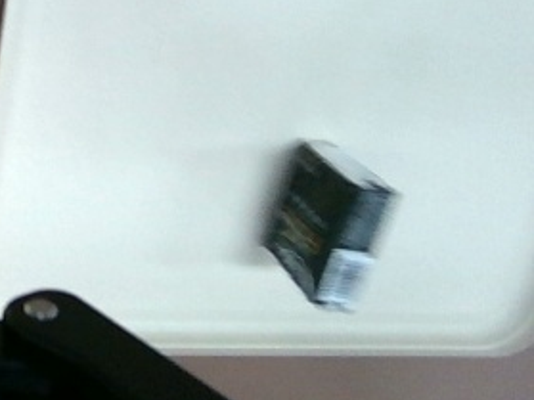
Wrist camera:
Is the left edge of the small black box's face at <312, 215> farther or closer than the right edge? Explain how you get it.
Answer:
Normal (right, down, forward): (-0.81, -0.12, -0.57)
Result: farther
